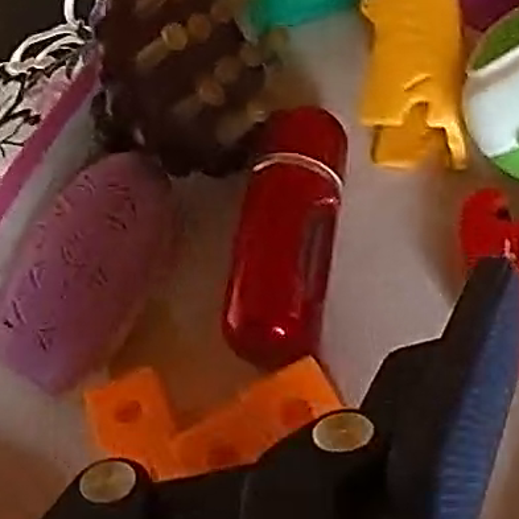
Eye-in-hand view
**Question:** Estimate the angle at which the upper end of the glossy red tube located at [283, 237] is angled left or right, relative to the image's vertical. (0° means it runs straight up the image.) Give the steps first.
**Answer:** Ends: upper [310, 105]; lower [263, 368]
Result: right by 10°

